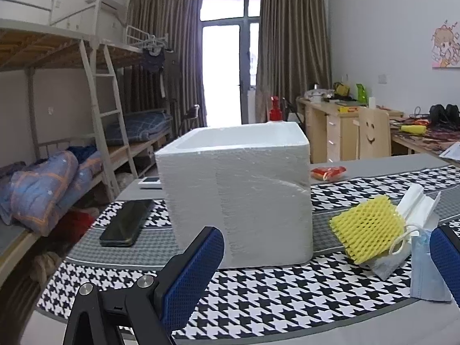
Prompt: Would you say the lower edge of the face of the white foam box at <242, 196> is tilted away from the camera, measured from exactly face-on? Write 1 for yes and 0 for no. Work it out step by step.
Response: Normal (right, down, forward): (-0.15, 0.33, -0.93)
Result: 1

